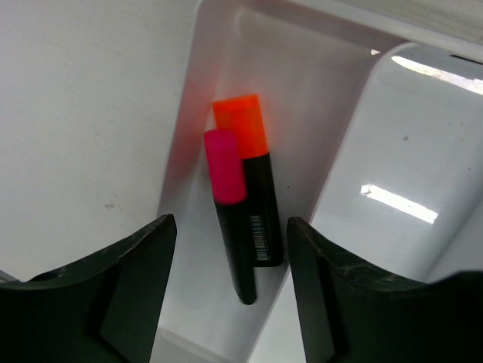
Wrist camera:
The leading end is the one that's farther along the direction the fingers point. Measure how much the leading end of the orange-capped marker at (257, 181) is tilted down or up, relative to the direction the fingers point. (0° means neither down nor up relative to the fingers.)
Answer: 59 deg up
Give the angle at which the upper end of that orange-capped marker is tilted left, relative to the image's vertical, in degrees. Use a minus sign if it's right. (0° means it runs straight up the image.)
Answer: 11
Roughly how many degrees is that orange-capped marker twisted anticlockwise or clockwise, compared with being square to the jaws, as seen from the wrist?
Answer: 13 deg anticlockwise
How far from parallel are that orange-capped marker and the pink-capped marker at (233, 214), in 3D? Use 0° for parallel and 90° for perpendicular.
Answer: 3 deg
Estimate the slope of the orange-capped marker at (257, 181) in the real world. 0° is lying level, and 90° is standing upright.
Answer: 2 deg
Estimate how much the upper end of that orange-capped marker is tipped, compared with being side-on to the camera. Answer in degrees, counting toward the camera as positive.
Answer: 20
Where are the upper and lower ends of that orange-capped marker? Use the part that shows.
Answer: (242, 95) and (273, 266)
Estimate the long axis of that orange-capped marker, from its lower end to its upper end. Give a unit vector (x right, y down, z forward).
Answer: [-0.19, -0.93, -0.30]
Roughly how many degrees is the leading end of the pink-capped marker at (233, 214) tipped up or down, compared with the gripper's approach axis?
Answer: 60 deg up
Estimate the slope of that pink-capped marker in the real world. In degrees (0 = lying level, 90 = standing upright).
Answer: 3 deg
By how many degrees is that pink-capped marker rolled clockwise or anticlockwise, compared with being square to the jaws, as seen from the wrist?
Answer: 10 deg anticlockwise
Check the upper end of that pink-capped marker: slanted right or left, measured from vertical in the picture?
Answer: Left
